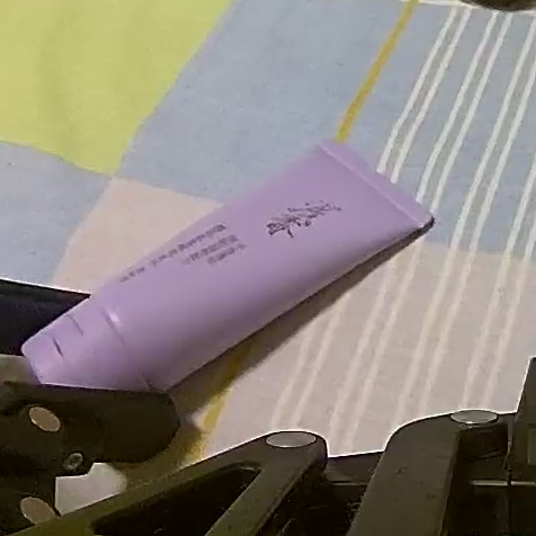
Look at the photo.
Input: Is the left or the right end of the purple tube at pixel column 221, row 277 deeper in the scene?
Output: right
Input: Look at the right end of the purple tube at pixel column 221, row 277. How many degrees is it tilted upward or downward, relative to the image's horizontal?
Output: 33° up
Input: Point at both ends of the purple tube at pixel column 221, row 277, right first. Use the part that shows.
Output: column 402, row 163 and column 46, row 396
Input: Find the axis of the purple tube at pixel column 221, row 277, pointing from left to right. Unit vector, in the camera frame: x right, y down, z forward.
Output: x=0.77, y=-0.50, z=0.40
